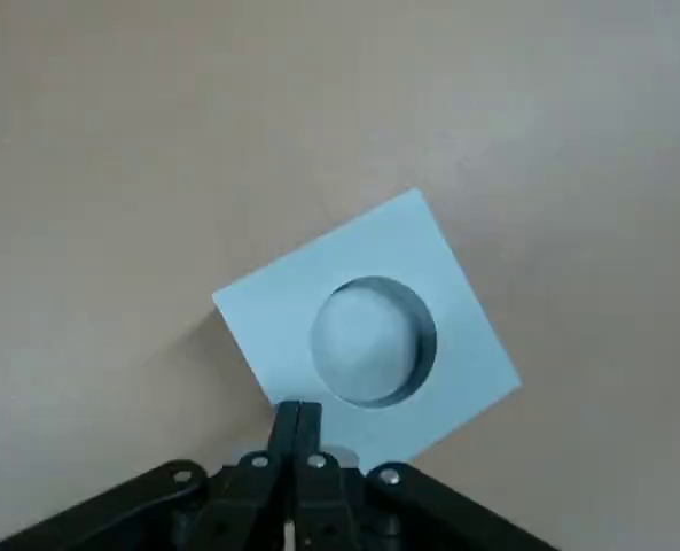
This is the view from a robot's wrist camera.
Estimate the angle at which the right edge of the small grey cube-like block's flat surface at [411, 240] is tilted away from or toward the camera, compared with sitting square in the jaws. Away by 11 degrees.
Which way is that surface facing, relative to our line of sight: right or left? Right.
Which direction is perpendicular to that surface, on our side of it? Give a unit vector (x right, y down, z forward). x=0.21, y=-0.09, z=-0.97
